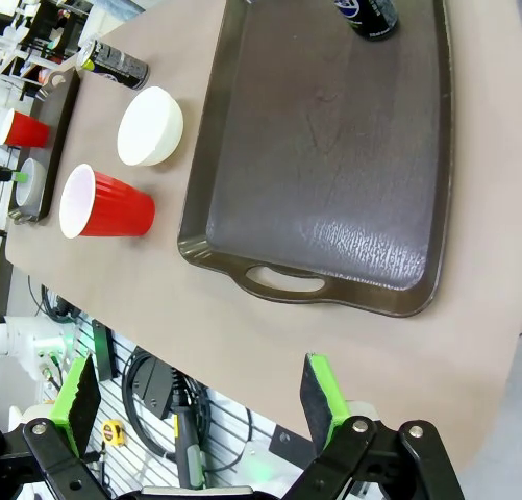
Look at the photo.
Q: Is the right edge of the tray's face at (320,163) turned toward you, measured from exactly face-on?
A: yes
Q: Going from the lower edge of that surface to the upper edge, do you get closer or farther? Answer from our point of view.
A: farther
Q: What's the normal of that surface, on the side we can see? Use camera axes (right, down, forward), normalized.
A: [-0.59, -0.12, -0.80]
